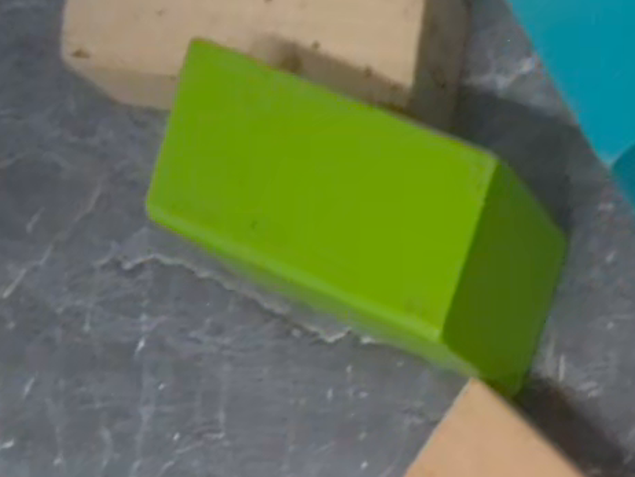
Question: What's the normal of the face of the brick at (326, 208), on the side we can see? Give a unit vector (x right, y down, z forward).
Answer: [-0.56, -0.33, -0.76]

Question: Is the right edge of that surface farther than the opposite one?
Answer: No

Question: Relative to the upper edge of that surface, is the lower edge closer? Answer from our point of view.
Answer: Yes

